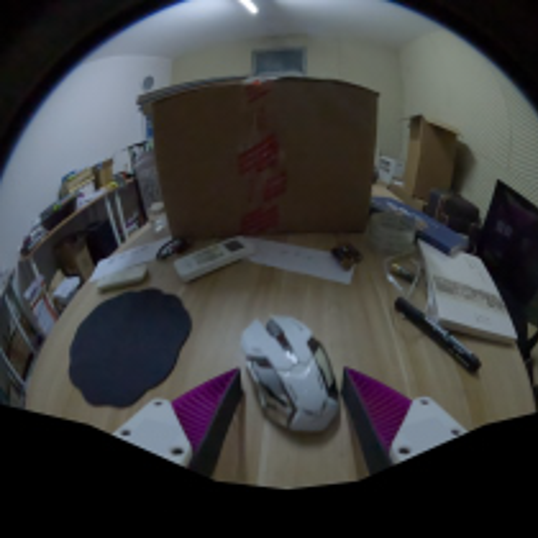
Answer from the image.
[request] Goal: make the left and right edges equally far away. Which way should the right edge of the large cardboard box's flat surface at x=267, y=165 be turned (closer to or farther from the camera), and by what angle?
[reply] Turn it 1 deg farther from the camera.
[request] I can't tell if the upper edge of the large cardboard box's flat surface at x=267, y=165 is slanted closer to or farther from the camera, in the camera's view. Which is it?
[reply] Closer.
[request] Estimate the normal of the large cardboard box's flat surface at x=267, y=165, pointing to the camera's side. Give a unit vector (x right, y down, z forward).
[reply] (0.00, 0.57, -0.82)
